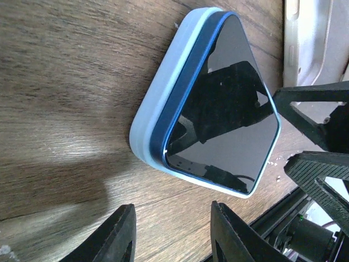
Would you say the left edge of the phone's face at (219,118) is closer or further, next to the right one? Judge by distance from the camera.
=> closer
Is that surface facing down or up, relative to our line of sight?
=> down
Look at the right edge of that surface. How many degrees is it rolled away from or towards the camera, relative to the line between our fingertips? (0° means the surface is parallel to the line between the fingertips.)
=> 47° away
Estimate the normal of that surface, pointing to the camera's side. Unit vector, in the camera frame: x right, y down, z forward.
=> x=0.74, y=0.28, z=-0.61
